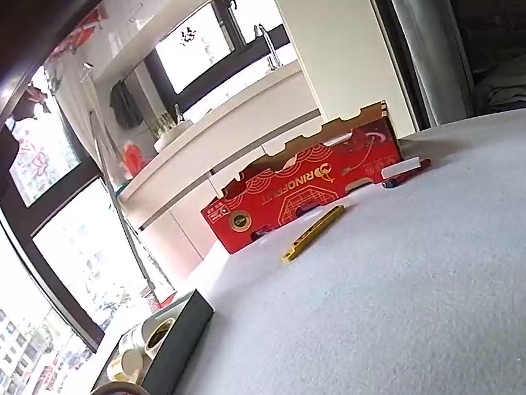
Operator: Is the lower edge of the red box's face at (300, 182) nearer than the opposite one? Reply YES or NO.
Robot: NO
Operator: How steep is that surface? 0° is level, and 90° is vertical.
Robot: 88°
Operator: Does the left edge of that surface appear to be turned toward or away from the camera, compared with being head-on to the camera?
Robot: away
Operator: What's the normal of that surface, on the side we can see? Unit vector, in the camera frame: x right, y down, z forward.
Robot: x=-0.22, y=0.36, z=-0.90
